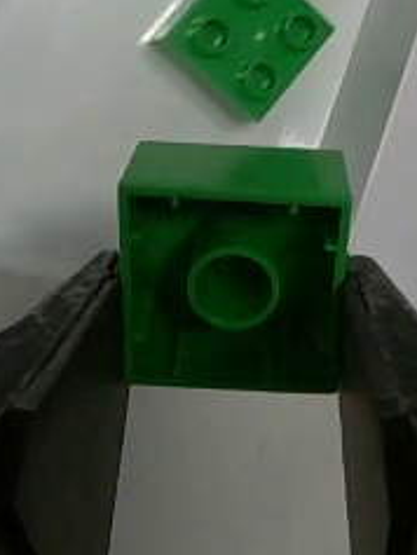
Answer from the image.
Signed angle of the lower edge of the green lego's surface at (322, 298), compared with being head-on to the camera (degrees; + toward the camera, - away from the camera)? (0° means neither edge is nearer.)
-24
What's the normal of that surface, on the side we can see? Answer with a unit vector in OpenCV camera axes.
[-0.05, 0.39, -0.92]
